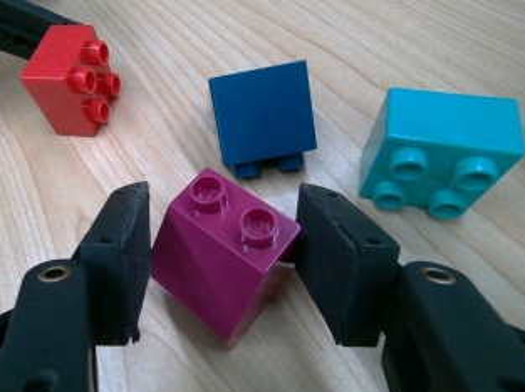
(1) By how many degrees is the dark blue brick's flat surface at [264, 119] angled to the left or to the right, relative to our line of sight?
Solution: 9 degrees right
